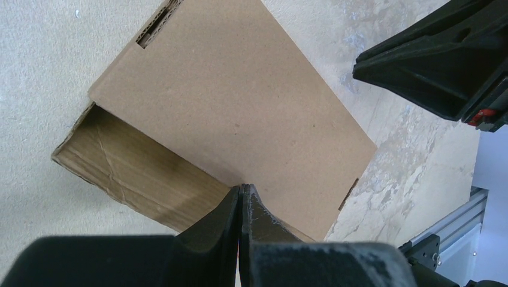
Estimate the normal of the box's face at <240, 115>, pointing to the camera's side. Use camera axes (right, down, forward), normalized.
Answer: [0.51, 0.19, -0.84]
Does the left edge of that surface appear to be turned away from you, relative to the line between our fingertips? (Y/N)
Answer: N
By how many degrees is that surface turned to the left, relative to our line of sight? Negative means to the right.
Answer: -28
